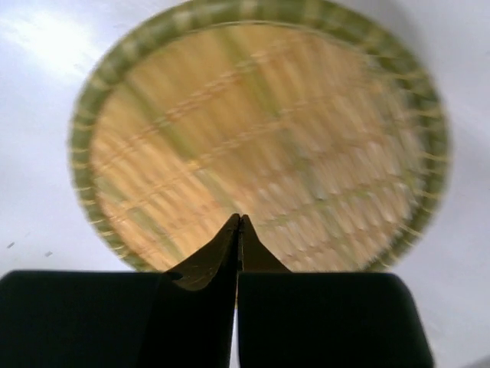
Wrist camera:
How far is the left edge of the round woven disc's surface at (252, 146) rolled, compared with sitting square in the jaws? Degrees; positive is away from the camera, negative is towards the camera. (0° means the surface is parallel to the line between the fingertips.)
-4
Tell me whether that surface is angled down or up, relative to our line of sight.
down
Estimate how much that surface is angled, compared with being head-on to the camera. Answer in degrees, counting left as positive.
-4
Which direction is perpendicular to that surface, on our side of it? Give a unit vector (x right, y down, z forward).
x=0.04, y=0.51, z=-0.86
